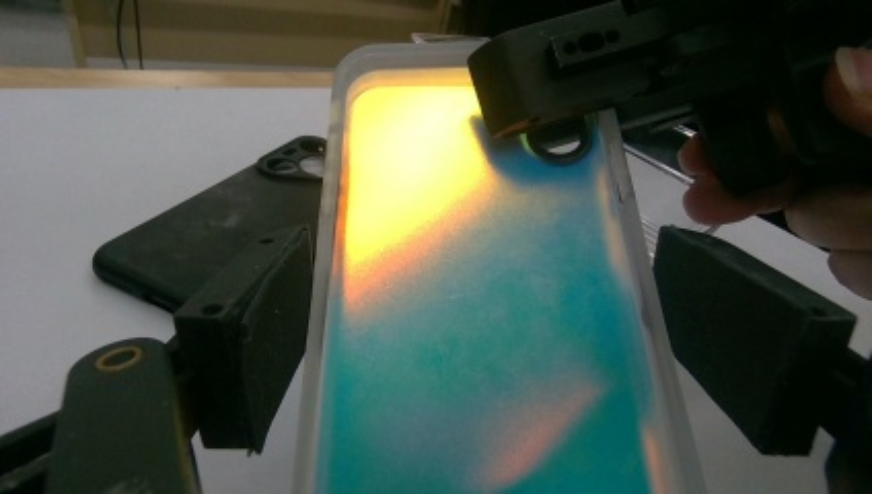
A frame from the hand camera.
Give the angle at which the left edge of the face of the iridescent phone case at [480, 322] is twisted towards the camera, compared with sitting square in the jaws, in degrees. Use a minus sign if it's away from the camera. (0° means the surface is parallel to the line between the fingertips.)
0

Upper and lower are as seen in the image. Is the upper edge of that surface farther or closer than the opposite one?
Farther.

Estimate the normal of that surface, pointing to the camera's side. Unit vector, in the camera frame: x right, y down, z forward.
x=0.00, y=-0.41, z=-0.91

